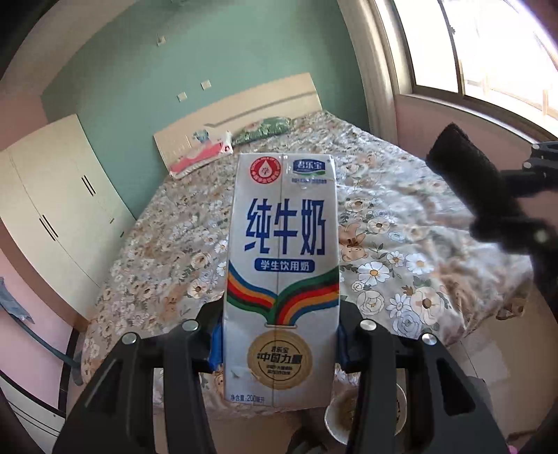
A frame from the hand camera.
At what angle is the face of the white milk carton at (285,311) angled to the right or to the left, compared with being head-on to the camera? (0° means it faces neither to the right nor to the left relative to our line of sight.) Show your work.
Normal (right, down, forward): [-0.03, -0.28, -0.96]
Result: 0°
